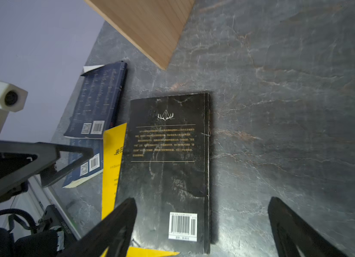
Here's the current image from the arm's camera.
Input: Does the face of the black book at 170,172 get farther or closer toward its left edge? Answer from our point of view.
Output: Farther.
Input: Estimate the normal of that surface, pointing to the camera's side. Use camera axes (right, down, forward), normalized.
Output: (-0.35, -0.27, -0.90)
